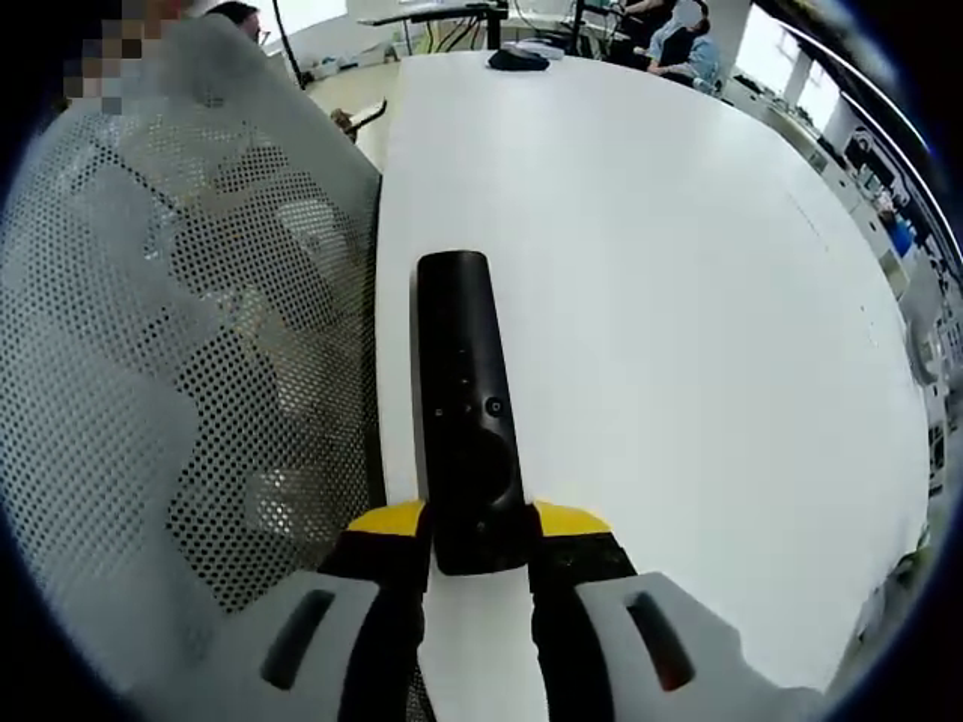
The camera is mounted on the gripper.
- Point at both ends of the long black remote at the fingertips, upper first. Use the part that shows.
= (454, 251) and (484, 573)
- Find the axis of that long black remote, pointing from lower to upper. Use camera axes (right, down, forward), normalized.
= (-0.10, -0.92, 0.38)
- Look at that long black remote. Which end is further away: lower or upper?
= the upper end
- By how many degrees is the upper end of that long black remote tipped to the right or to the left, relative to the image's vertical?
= 5 degrees to the left
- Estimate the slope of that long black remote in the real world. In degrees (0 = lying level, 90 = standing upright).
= 0 degrees
